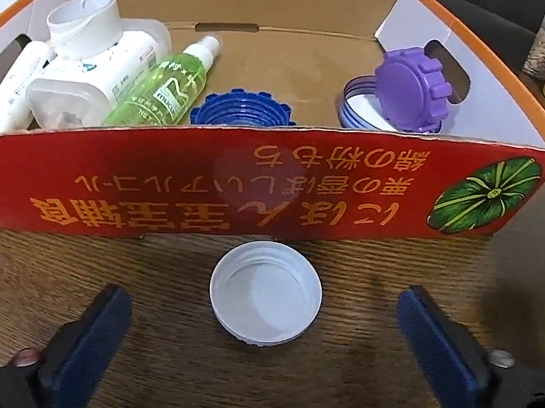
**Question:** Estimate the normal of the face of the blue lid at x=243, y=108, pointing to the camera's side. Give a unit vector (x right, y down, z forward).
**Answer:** [0.08, -0.46, -0.89]

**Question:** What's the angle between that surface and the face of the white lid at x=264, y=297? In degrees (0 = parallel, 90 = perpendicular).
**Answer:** 9°

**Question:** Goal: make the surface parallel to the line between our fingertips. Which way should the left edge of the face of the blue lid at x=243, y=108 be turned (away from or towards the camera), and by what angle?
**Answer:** Turn it 2° away from the camera

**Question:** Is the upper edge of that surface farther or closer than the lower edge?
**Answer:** Farther

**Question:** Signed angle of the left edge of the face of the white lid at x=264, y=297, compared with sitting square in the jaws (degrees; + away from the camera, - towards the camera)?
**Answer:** -4

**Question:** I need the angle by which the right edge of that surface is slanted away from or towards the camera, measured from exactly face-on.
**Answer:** 5° away from the camera

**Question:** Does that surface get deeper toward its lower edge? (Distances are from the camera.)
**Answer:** No

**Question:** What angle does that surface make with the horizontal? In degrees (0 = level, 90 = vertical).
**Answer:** 0°

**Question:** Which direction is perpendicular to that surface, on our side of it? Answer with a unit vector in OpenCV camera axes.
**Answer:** [0.10, -0.59, -0.80]

